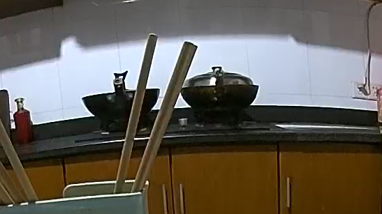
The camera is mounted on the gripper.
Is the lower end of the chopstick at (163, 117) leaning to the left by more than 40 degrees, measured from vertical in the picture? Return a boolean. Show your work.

Ends: lower (136, 193); upper (191, 42)
Result: false

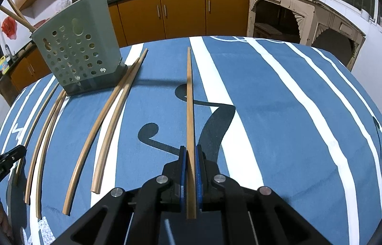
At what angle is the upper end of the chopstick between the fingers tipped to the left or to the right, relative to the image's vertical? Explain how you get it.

Ends: upper (189, 47); lower (192, 218)
Result: 1 degree left

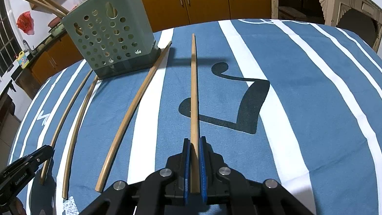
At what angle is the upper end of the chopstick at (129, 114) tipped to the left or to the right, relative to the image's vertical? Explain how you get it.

Ends: upper (171, 41); lower (98, 191)
Result: 26 degrees right

